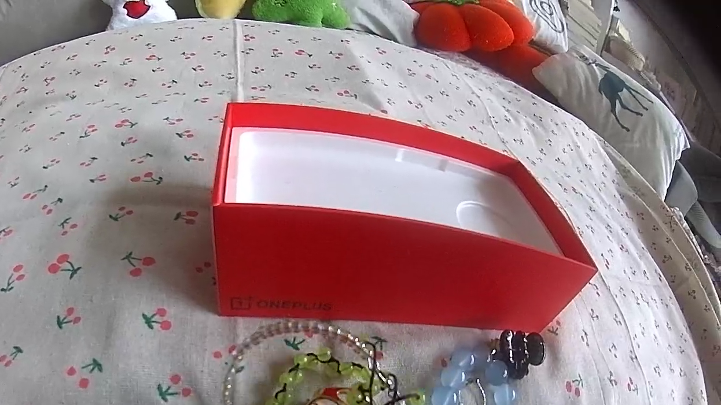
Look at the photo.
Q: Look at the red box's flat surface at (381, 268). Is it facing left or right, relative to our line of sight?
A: Right.
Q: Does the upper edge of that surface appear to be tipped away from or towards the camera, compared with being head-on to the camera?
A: Towards.
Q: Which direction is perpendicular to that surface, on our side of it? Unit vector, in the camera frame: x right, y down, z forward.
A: (0.20, 0.56, -0.80)
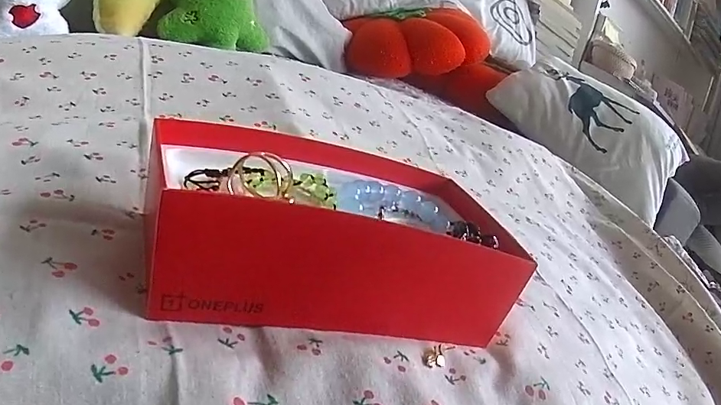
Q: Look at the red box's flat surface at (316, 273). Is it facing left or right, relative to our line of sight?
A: Right.
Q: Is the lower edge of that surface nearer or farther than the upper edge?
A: Farther.
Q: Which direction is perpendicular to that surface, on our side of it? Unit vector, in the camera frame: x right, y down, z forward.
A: (0.36, 0.43, -0.83)
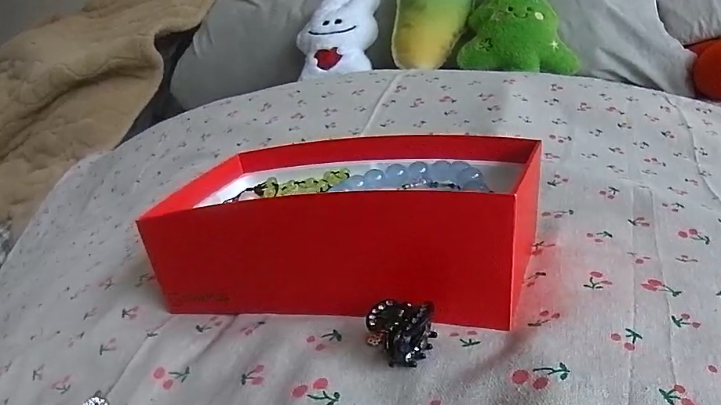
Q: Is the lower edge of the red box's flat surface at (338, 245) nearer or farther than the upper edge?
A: Farther.
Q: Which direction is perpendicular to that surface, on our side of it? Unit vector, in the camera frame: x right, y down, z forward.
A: (-0.38, 0.34, -0.86)
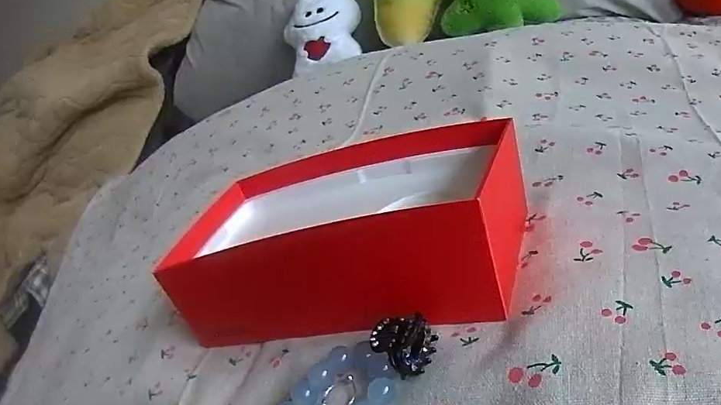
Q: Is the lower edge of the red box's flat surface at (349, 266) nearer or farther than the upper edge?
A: Farther.
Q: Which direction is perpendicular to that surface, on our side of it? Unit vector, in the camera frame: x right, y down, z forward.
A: (-0.35, 0.47, -0.81)
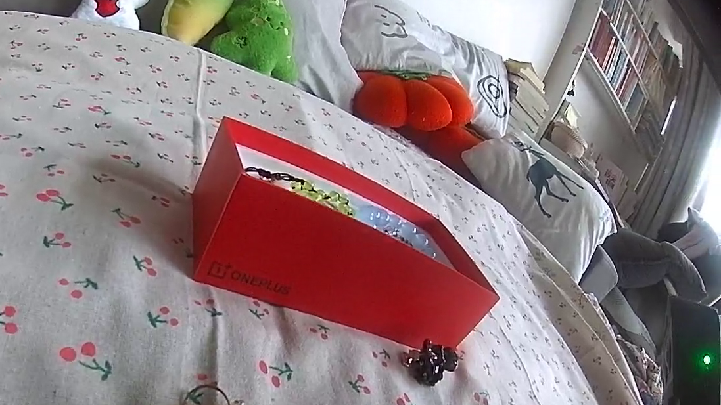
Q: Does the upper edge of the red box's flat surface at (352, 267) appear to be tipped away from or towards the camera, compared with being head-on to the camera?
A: Towards.
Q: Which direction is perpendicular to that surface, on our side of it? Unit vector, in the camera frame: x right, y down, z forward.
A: (0.34, 0.44, -0.83)
